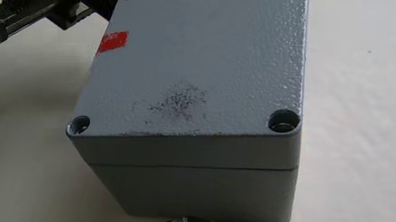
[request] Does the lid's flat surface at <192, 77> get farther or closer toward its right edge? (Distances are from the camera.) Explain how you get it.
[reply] Normal (right, down, forward): [-0.20, -0.67, -0.72]
Result: Closer
